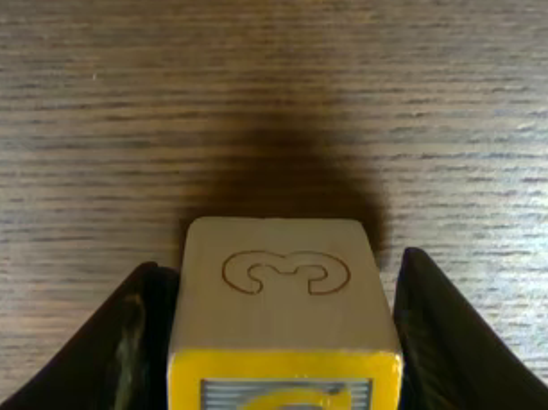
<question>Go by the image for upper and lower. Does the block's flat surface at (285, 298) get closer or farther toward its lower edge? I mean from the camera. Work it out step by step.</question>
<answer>Normal (right, down, forward): [0.03, -0.84, -0.54]
Result: closer</answer>
